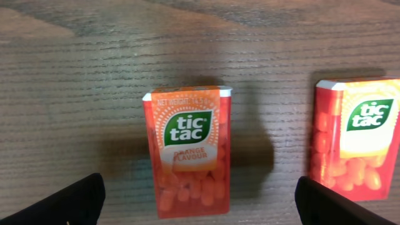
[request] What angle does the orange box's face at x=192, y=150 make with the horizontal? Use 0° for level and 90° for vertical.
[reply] 2°.
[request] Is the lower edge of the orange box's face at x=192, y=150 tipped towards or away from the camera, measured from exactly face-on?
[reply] Away from the camera.
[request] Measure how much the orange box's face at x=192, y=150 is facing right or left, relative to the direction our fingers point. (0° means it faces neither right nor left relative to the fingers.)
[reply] 7° right.
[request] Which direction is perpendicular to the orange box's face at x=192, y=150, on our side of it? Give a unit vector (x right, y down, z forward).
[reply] x=0.07, y=0.25, z=-0.96
